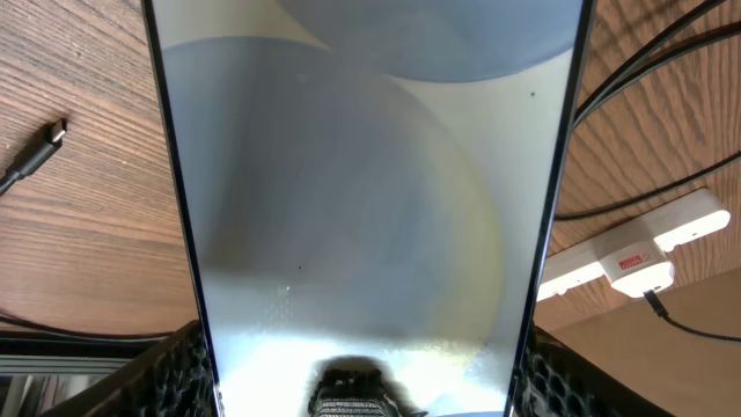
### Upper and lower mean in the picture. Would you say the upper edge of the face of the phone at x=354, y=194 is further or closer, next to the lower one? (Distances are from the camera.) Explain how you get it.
Normal (right, down, forward): (-0.01, 0.38, -0.93)
Result: Closer

